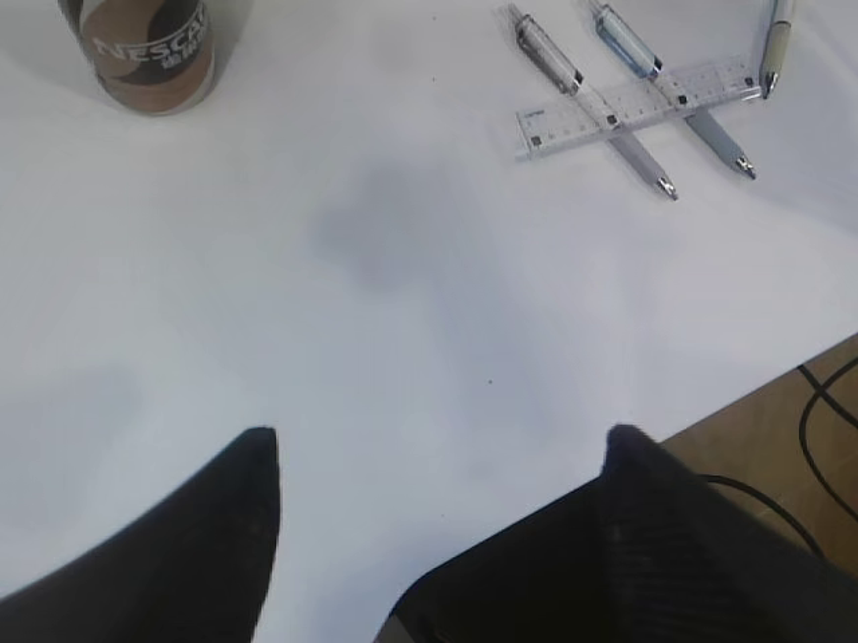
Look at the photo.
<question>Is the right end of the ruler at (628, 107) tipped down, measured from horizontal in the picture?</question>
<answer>No.</answer>
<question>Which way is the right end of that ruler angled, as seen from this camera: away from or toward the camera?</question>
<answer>Away.</answer>
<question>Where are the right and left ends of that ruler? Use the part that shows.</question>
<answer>(758, 71) and (514, 140)</answer>
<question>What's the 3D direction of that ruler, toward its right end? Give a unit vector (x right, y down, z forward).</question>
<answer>x=0.91, y=-0.32, z=0.26</answer>
